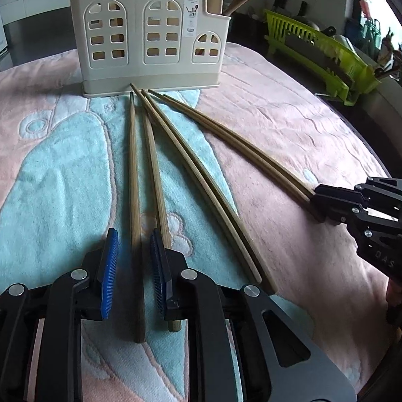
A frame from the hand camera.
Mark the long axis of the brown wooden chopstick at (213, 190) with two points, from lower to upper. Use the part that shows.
(270, 296) and (141, 90)
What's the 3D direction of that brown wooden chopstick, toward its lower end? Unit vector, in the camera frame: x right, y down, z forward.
(0.48, 0.80, -0.35)
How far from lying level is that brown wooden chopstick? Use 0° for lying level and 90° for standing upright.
2 degrees
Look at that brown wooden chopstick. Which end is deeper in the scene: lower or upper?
The upper end
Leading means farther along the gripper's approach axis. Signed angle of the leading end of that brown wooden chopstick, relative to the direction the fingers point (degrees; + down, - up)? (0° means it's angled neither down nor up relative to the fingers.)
-39
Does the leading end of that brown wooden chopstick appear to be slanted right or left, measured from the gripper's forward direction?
Left
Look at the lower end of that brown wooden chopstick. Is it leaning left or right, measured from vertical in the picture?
Right
